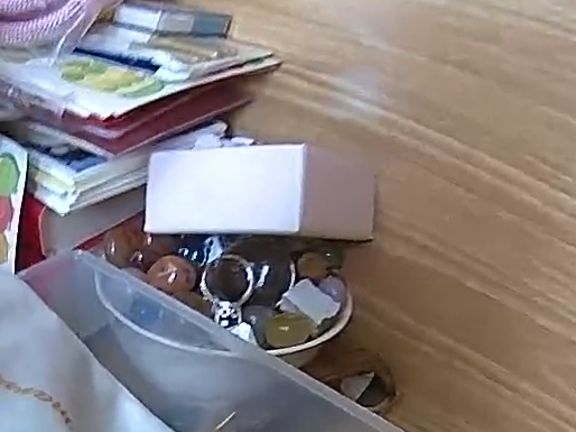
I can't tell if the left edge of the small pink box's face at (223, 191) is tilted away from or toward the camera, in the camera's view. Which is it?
away
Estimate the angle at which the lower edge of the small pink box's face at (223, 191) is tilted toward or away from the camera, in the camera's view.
0°
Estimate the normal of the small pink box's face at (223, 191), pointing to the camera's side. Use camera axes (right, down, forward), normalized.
[-0.48, 0.02, -0.87]
